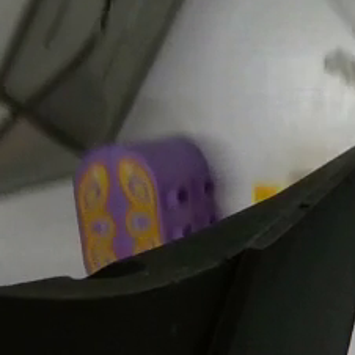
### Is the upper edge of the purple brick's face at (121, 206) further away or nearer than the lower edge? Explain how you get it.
Normal (right, down, forward): x=-0.62, y=0.16, z=-0.77
Result: nearer

